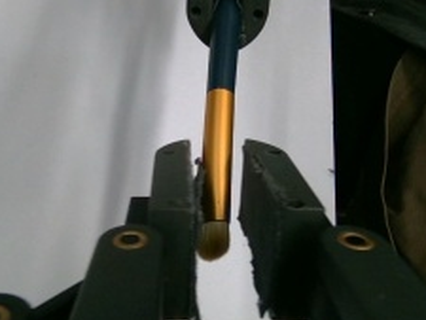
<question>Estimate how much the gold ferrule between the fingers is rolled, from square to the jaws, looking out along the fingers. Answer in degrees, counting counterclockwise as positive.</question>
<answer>-4</answer>
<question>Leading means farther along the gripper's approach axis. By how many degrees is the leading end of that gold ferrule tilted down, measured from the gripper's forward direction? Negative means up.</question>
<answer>-67</answer>
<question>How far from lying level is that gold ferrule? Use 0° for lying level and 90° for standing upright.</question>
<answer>8 deg.</answer>
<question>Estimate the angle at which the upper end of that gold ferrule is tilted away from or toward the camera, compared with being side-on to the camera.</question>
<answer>5 deg away.</answer>
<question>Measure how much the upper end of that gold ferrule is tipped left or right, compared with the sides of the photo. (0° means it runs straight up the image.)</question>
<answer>4 deg right.</answer>
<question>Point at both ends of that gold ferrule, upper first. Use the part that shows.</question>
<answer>(x=222, y=89) and (x=214, y=221)</answer>
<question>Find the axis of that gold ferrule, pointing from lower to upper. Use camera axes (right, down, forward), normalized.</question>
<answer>(0.06, -0.99, 0.08)</answer>
